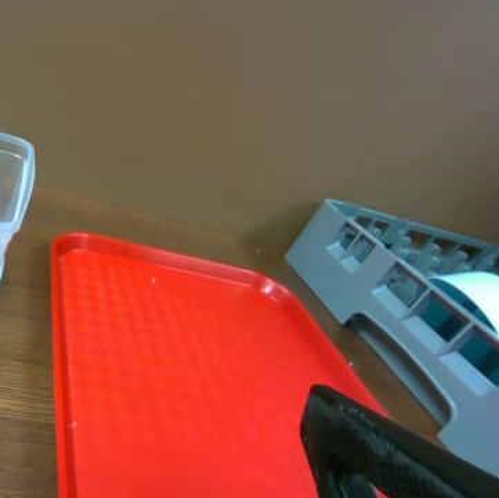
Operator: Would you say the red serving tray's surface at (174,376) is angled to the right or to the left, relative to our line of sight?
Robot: to the right
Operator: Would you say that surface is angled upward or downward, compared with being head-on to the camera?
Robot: upward
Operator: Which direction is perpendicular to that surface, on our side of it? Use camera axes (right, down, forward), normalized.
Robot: (0.45, -0.82, -0.36)
